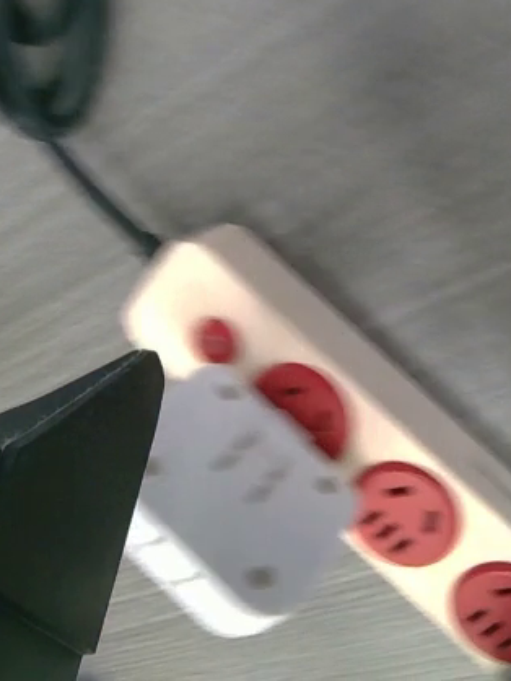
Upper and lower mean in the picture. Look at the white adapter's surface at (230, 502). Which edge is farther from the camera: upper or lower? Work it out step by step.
Normal (right, down, forward): (0.36, -0.56, -0.75)
Result: the upper edge

